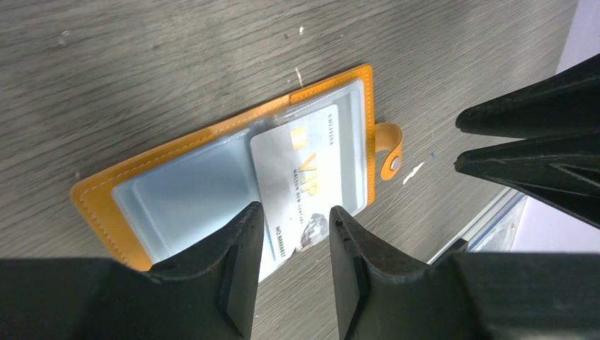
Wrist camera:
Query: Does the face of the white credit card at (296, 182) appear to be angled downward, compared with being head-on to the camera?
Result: Yes
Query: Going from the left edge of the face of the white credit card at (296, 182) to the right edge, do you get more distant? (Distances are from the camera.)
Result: Yes
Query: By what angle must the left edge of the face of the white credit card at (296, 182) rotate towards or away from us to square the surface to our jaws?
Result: Turn it away from us by 35°
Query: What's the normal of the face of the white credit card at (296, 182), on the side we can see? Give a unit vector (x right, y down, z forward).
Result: (0.57, 0.39, -0.72)
